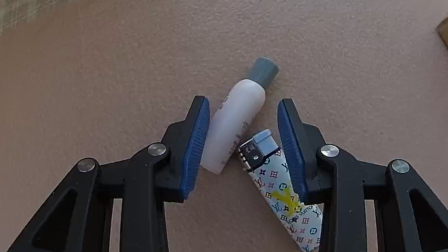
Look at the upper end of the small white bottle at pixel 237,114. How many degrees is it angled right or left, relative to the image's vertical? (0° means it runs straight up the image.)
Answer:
right by 31 degrees
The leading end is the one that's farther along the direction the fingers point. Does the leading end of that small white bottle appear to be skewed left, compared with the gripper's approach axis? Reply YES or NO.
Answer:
NO
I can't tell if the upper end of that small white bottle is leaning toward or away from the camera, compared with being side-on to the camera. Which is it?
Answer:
away
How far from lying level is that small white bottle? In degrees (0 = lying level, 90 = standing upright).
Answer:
3 degrees
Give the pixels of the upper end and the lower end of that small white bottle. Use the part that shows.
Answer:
269,59 and 203,167
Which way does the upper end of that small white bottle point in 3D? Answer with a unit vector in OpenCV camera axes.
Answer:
(0.52, -0.84, 0.17)
